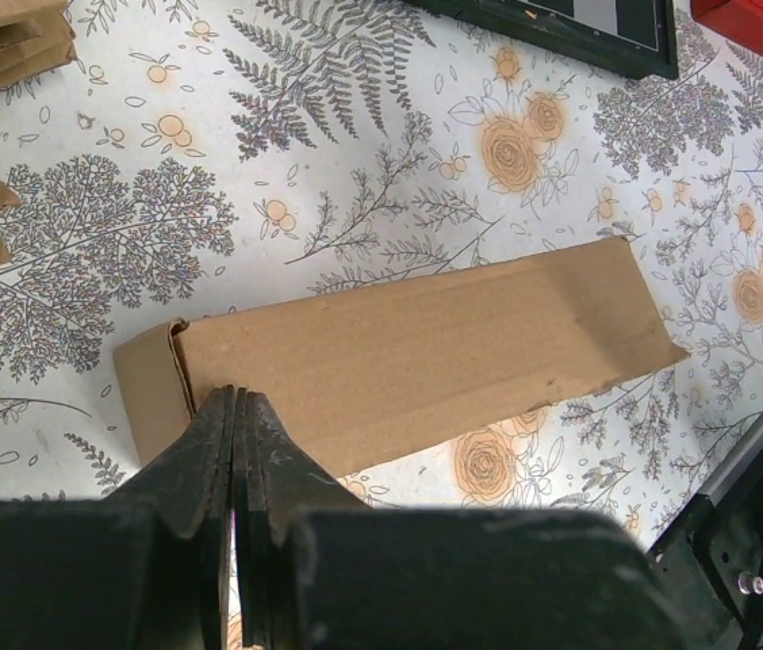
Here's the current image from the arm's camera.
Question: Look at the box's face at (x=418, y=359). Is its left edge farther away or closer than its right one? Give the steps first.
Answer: Normal (right, down, forward): x=0.51, y=-0.19, z=-0.84
Result: closer

